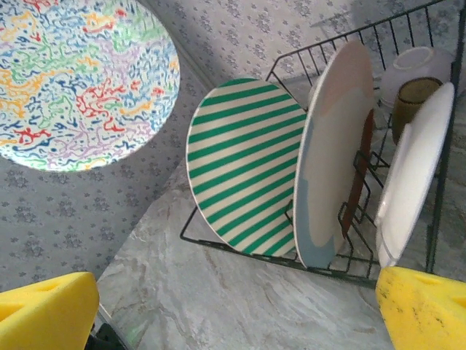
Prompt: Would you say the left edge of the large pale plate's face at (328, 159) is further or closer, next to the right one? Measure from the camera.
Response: Closer.

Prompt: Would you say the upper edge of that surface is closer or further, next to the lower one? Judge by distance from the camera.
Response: Closer.

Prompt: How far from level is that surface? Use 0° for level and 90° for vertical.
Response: 76°.

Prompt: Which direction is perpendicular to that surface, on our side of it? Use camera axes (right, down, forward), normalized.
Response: (0.80, 0.17, -0.58)

